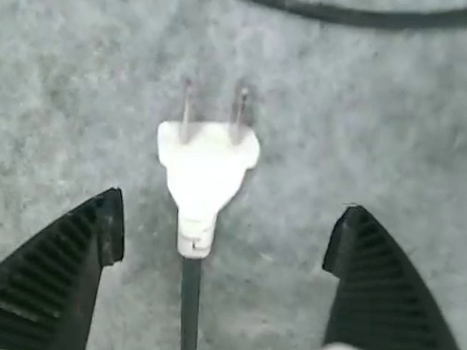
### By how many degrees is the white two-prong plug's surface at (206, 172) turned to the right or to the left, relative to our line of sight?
Right by 3°

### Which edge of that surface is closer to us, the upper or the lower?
Upper

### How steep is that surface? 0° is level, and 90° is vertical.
6°

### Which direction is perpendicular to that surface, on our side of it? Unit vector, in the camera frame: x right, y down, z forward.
x=0.10, y=0.43, z=-0.90

